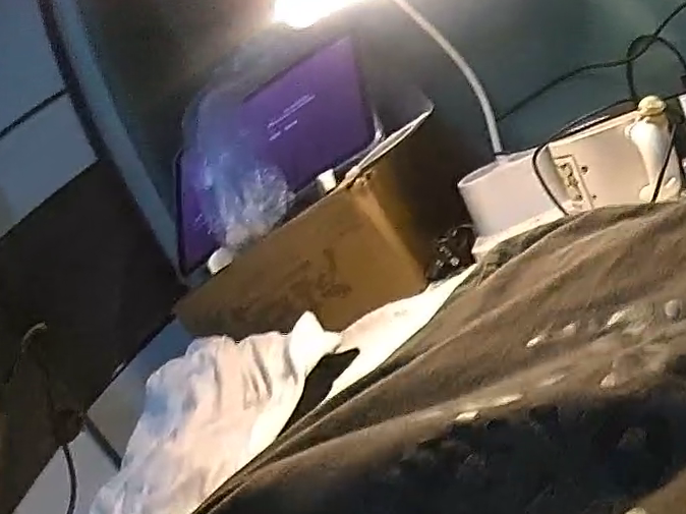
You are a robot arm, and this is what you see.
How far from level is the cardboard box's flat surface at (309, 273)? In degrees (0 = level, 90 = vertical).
86°.

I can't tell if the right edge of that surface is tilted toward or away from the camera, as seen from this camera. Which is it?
Toward the camera.

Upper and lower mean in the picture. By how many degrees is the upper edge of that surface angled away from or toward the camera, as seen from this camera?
27° toward the camera.

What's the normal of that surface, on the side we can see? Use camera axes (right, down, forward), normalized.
x=-0.34, y=0.40, z=-0.85

